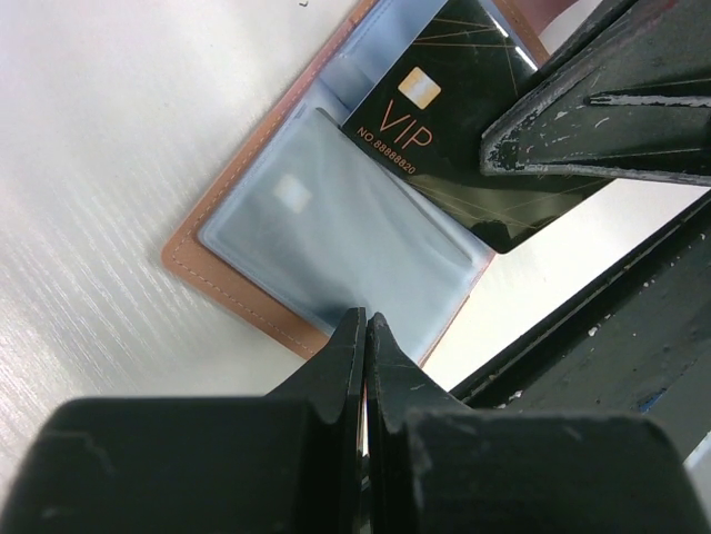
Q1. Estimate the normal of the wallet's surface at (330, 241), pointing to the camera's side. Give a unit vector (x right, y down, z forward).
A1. x=0.32, y=0.17, z=-0.93

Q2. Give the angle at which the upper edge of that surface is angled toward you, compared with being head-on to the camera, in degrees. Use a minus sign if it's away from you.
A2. 7

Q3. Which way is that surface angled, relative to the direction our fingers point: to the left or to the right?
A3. Right.

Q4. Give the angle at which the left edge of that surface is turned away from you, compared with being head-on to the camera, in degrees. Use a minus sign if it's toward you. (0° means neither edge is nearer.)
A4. -15

